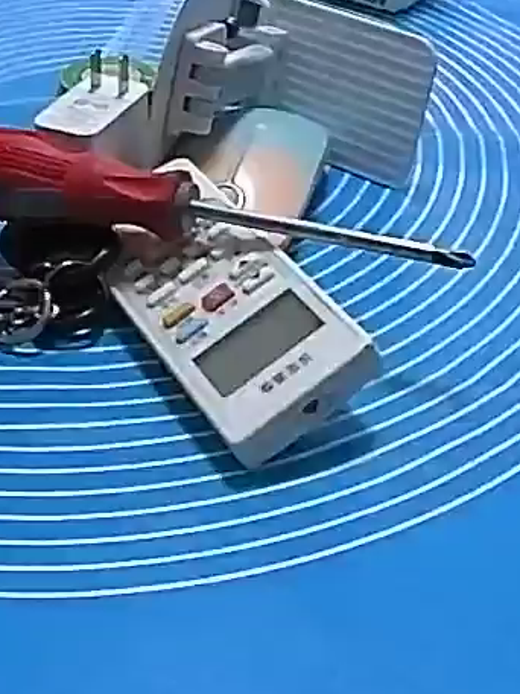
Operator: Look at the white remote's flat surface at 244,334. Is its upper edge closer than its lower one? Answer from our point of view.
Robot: No.
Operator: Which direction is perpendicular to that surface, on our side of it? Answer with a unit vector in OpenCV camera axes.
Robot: x=-0.33, y=-0.59, z=-0.74
